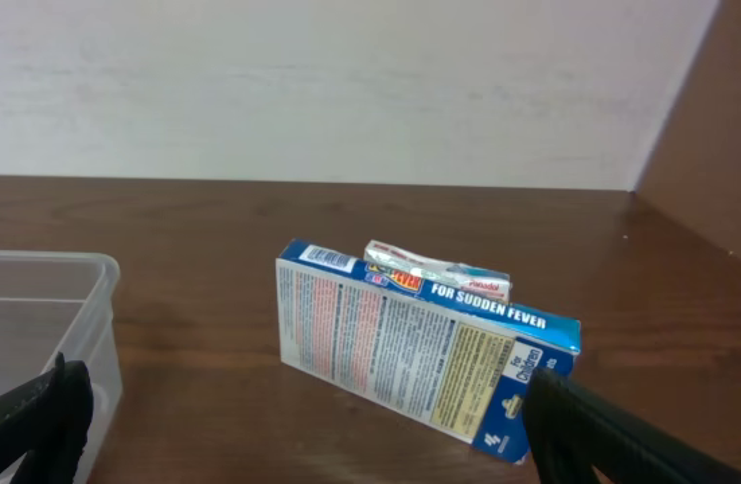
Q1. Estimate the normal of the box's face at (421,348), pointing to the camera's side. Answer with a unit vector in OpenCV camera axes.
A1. [-0.36, 0.49, -0.80]

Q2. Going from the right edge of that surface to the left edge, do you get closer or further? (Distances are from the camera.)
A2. Further

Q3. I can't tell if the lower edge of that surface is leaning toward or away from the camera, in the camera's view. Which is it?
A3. Away

